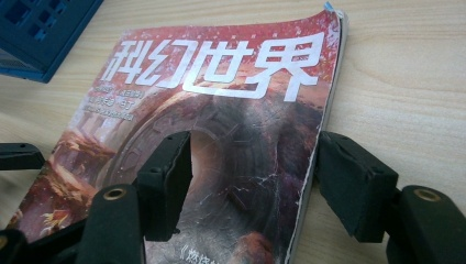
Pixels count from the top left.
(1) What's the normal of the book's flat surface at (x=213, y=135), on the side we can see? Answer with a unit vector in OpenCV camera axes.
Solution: [-0.37, -0.42, -0.83]
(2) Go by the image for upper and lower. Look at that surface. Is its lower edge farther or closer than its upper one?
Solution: Closer.
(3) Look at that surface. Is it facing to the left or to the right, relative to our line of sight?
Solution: To the left.
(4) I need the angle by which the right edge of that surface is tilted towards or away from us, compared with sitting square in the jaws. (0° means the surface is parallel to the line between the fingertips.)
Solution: Towards us by 22°.
